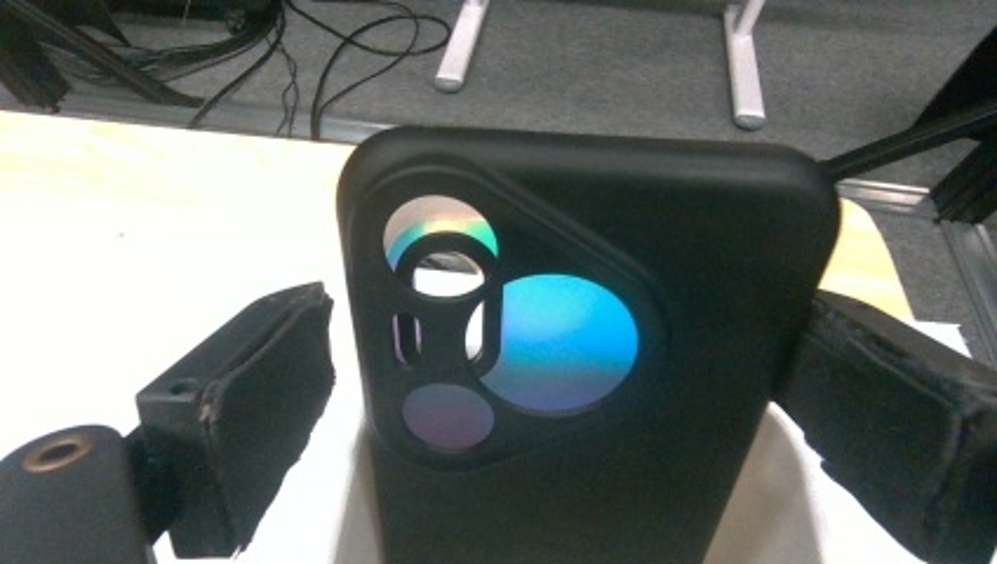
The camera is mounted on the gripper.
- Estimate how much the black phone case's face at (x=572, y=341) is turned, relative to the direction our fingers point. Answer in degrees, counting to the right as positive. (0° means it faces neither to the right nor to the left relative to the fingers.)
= -1
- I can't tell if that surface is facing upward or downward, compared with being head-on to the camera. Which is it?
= down
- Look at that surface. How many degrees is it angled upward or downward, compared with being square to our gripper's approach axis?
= 9 degrees down
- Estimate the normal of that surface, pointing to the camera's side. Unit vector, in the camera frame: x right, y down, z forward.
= x=-0.01, y=0.46, z=-0.89
